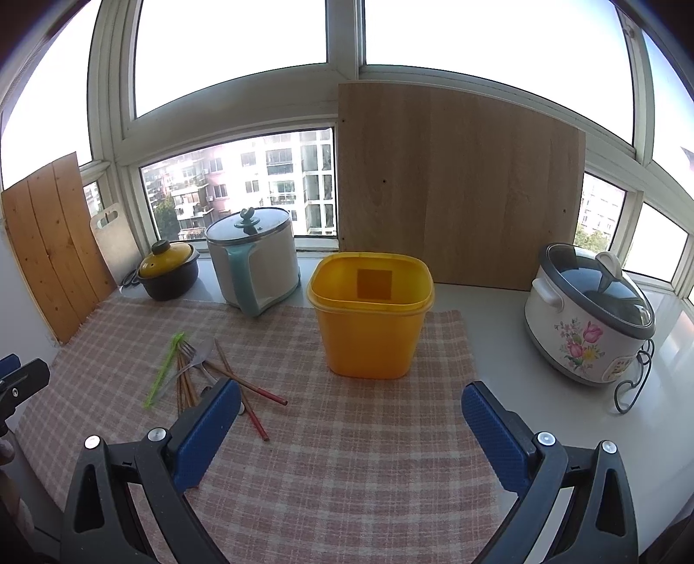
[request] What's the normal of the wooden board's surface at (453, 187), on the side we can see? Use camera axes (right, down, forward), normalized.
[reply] [-0.15, 0.41, -0.90]
